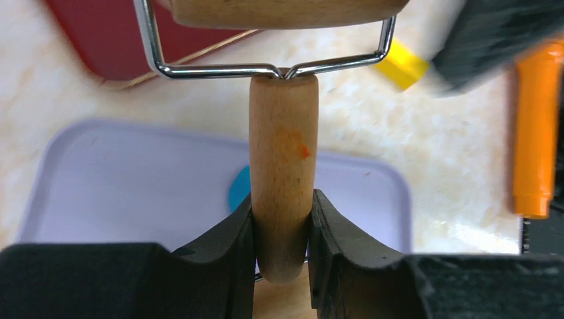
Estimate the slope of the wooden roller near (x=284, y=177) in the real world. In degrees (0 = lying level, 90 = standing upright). 38°.
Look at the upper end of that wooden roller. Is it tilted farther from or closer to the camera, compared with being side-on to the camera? Closer.
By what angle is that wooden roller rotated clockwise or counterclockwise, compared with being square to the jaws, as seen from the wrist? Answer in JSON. {"direction": "CW", "degrees": 1}
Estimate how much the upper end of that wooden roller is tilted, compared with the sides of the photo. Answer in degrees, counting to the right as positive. 1
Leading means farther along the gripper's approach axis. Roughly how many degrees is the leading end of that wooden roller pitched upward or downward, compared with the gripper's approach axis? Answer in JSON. {"direction": "up", "degrees": 65}
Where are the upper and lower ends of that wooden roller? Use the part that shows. (x=285, y=75) and (x=283, y=283)
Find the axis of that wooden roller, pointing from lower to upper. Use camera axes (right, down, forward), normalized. [0.00, -0.91, -0.42]
